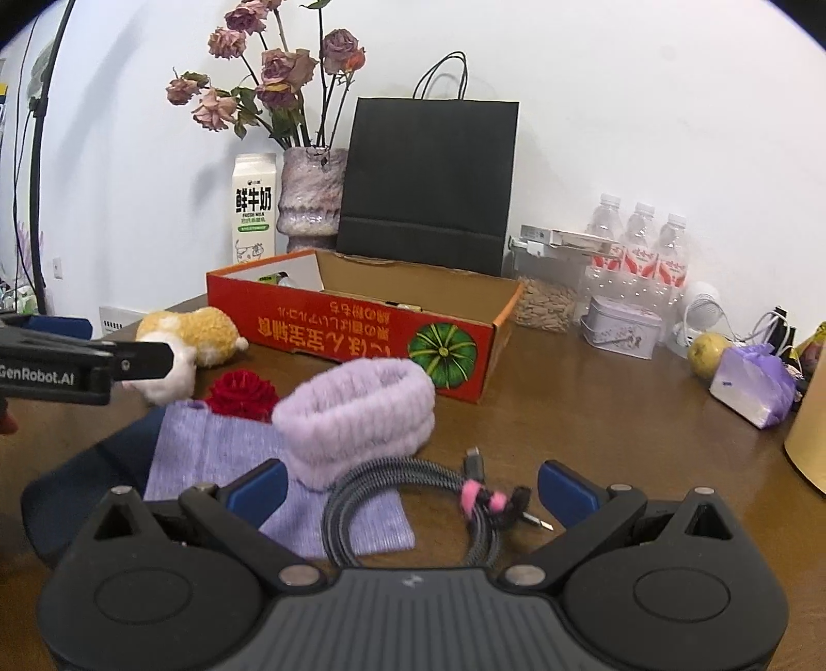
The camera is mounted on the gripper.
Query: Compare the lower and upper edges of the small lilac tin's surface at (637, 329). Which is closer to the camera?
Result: Upper
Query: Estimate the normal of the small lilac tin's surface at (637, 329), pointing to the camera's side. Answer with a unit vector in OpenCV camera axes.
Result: x=-0.21, y=0.26, z=-0.94
